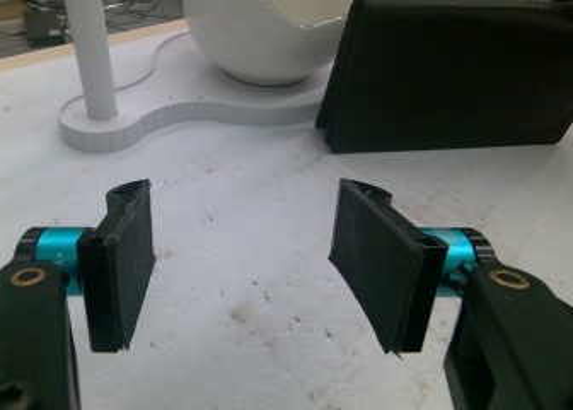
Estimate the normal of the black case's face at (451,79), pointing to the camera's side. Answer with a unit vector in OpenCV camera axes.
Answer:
x=0.28, y=0.62, z=-0.74
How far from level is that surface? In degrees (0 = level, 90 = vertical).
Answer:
84 deg
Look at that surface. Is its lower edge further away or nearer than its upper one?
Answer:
further away
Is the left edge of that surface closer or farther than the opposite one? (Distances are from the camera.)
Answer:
closer
